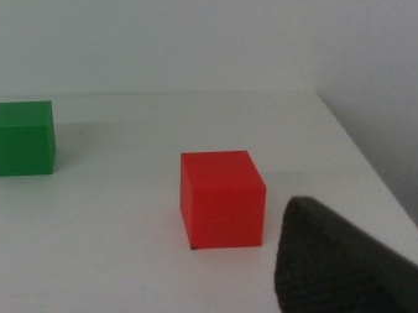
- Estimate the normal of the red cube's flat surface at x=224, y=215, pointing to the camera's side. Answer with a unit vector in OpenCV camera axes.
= (0.20, 0.55, -0.81)
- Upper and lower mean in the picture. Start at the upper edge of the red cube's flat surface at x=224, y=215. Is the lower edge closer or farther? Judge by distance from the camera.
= Farther.
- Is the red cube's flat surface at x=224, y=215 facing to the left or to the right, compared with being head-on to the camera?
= Right.
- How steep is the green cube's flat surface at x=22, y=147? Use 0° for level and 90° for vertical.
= 88°.
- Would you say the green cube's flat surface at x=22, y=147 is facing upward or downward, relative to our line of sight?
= Down.
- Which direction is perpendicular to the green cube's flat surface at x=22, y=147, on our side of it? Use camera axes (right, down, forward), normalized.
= (0.20, 0.50, -0.84)
